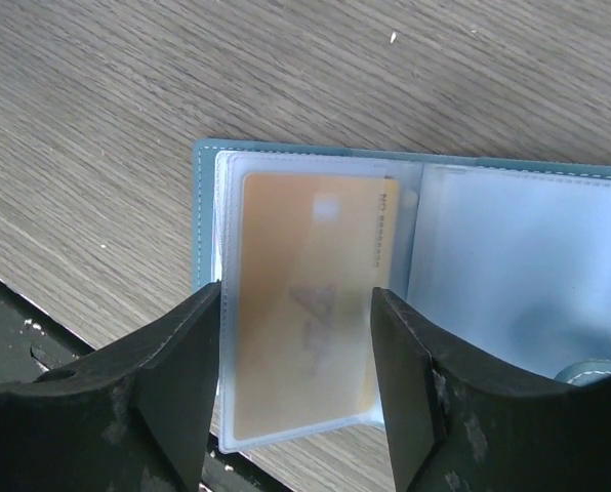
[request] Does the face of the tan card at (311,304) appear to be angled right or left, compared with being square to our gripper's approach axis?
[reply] Right
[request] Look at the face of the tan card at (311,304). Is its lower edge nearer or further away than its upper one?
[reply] Further away
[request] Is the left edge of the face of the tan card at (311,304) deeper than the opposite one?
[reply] No
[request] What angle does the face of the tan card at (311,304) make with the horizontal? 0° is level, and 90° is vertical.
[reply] 35 degrees
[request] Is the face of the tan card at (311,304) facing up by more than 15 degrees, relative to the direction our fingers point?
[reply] Yes
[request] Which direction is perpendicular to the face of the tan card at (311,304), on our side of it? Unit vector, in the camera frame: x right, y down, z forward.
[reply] [0.34, 0.25, -0.90]
